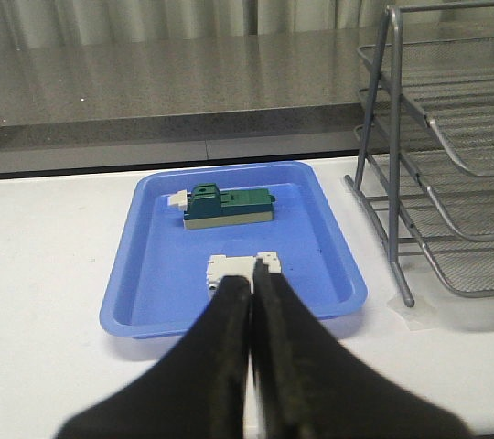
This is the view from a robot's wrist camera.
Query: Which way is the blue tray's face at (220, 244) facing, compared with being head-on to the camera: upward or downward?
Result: Up
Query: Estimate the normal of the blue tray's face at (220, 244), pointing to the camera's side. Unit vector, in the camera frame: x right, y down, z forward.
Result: (-0.06, -0.82, -0.56)
